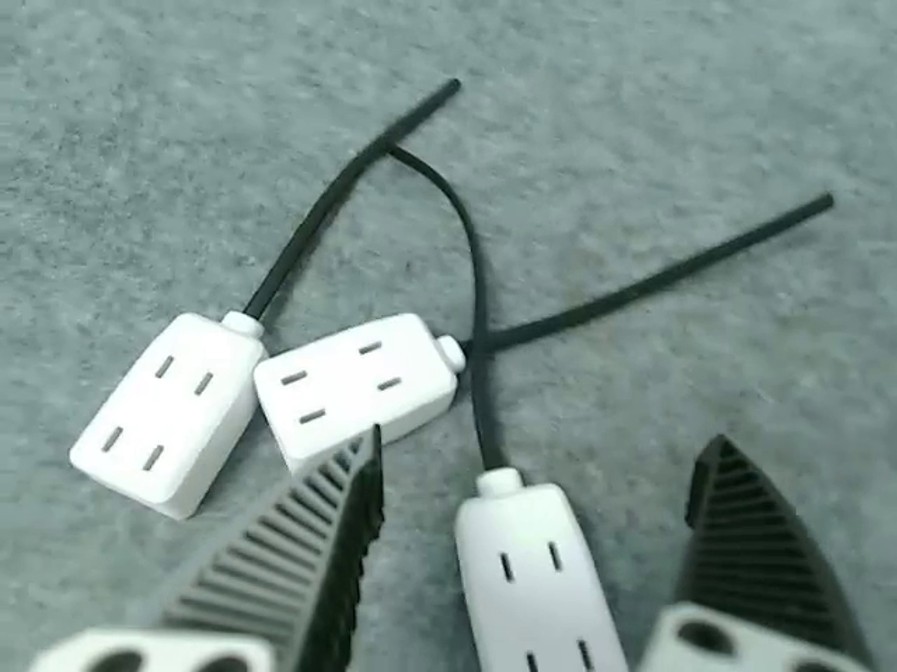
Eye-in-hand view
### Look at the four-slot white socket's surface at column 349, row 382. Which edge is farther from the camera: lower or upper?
upper

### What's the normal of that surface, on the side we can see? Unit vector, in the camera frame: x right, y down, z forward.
[0.15, -0.48, -0.86]

